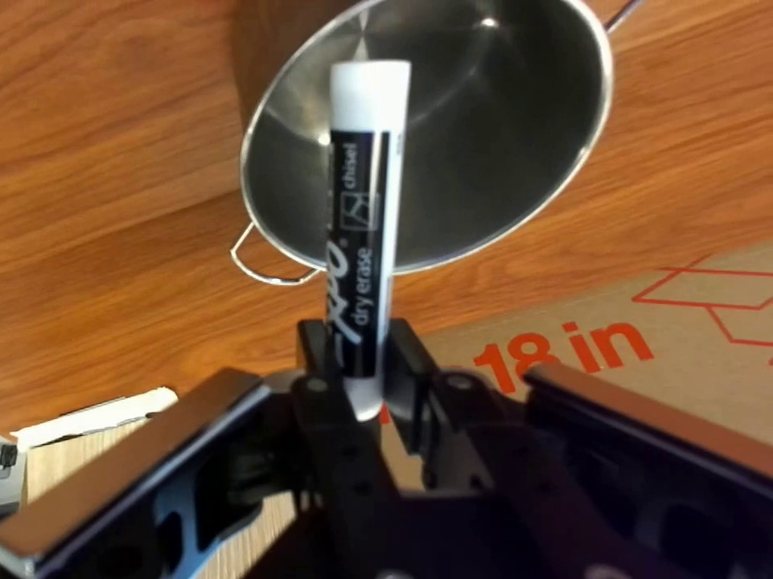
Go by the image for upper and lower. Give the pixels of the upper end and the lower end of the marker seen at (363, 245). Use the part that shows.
(371, 60) and (356, 421)
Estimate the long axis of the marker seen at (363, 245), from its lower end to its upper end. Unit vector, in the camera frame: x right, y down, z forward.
x=0.05, y=-0.91, z=-0.41
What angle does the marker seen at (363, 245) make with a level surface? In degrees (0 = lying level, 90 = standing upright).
26 degrees.
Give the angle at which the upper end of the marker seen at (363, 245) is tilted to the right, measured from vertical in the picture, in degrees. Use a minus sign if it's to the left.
2
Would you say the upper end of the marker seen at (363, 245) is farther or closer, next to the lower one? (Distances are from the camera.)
Closer.
